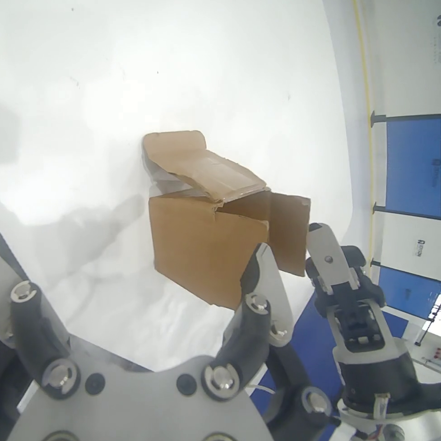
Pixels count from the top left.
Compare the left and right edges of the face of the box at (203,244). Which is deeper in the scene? left
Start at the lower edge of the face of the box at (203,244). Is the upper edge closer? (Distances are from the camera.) yes
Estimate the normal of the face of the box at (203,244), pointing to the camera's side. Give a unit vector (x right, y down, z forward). [-0.53, 0.28, -0.80]
